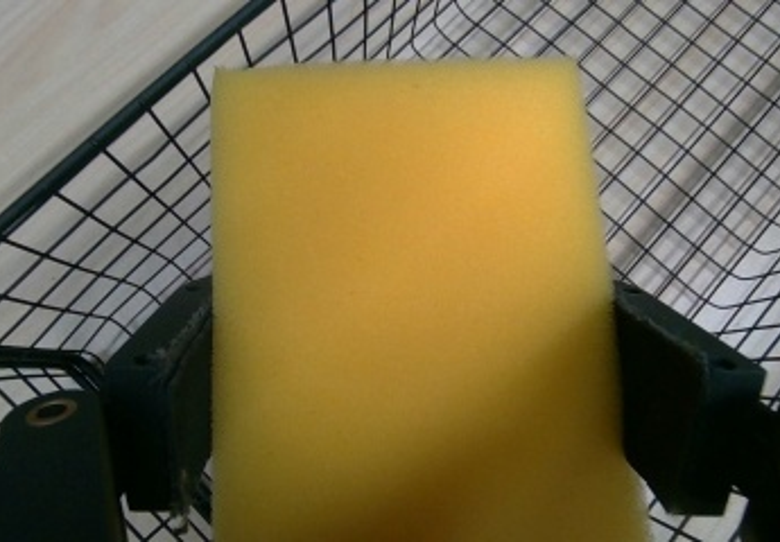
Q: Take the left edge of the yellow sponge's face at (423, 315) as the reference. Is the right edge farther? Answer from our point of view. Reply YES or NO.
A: YES
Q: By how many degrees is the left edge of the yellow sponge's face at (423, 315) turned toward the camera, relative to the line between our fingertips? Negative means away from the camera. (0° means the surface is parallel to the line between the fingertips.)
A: 3
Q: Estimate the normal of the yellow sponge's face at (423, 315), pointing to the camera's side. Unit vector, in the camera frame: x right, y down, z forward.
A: x=0.11, y=-0.12, z=-0.99
